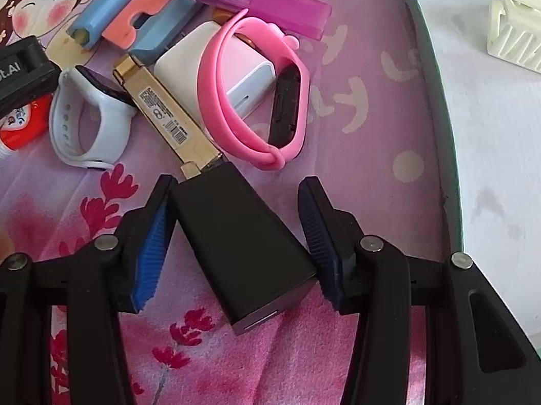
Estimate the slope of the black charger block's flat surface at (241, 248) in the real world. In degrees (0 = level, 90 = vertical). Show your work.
Normal (right, down, forward): (-0.05, -0.60, -0.80)
Up: (-0.14, -0.16, -0.98)
Result: 28 degrees
